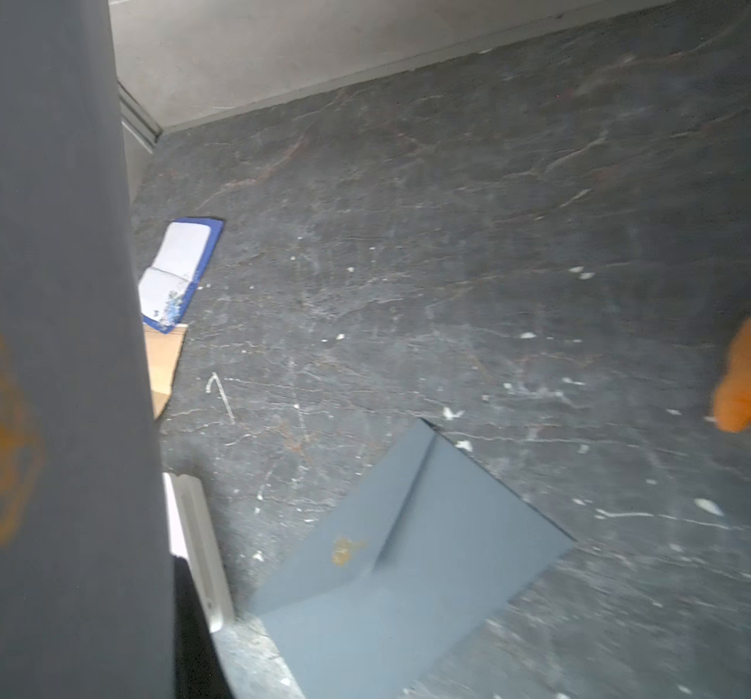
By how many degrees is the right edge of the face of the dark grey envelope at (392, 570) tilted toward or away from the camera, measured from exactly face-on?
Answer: 15 degrees toward.
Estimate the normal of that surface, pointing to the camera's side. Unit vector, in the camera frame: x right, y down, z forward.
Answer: x=-0.28, y=-0.32, z=-0.90
